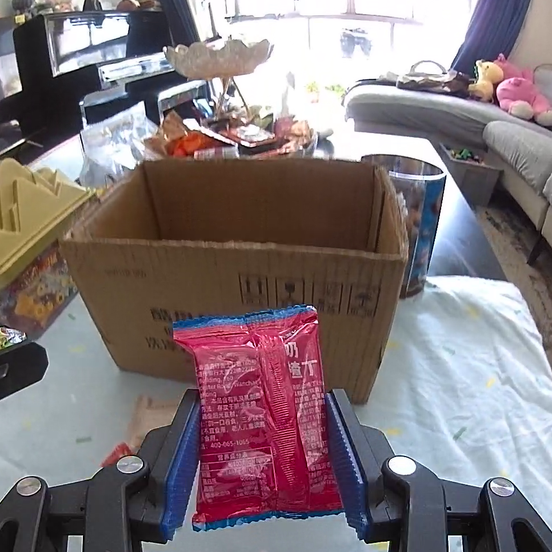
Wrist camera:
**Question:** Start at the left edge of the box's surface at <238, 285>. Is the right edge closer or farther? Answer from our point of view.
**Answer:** Closer

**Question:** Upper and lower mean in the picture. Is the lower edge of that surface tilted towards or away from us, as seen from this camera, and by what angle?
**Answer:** 42 degrees away

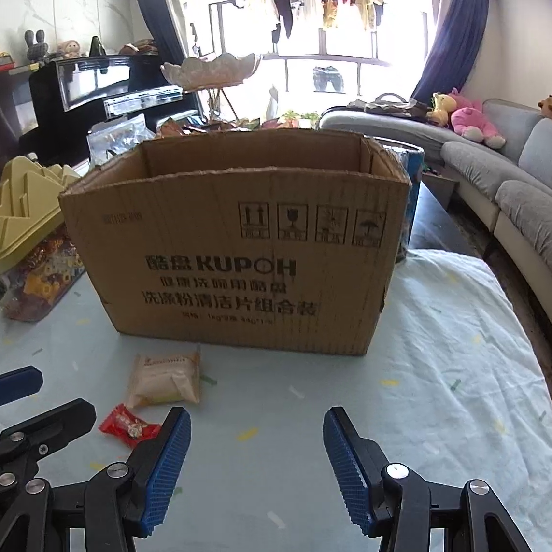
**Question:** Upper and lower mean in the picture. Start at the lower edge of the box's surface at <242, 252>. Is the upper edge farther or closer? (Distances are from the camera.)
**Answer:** Closer

